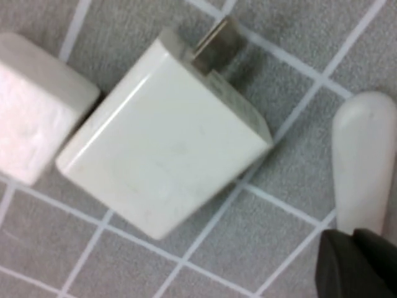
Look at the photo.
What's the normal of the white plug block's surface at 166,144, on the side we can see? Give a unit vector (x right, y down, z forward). [-0.04, 0.44, -0.90]
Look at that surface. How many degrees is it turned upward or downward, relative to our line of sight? down by 26°
